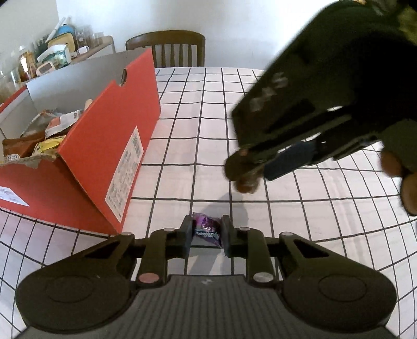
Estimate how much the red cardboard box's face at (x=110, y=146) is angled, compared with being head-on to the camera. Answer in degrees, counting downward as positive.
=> -3
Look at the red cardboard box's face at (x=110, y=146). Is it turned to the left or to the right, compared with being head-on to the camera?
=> right
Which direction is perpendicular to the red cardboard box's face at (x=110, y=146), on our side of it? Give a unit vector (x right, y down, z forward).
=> [1.00, 0.01, -0.02]
